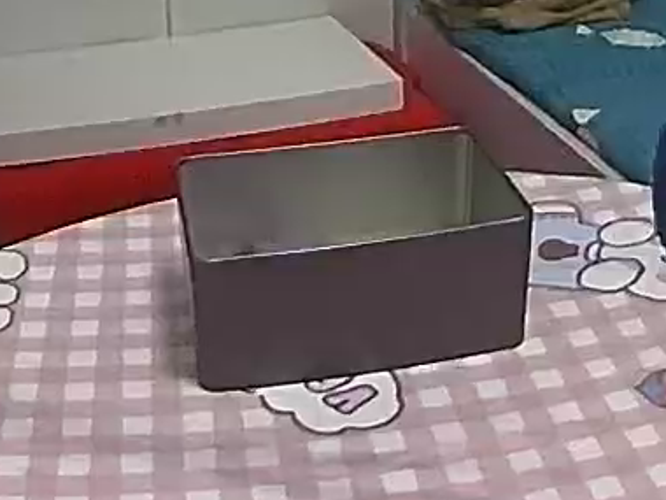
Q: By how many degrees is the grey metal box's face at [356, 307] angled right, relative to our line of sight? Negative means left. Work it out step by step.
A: Normal (right, down, forward): (0.19, 0.52, -0.84)
Result: 15
